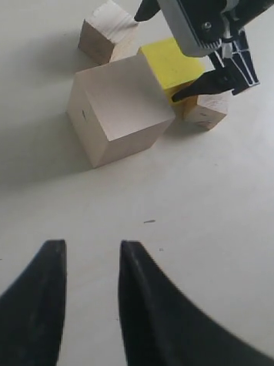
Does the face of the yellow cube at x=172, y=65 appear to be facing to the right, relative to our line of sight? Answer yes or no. Yes.
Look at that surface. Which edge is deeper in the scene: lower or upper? Upper.
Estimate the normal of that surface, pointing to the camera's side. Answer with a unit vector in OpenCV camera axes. (0.29, -0.30, -0.91)
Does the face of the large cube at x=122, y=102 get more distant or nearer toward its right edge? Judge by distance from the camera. More distant.
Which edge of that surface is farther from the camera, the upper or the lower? Upper.
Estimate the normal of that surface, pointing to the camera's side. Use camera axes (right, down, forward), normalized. (0.29, -0.30, -0.91)
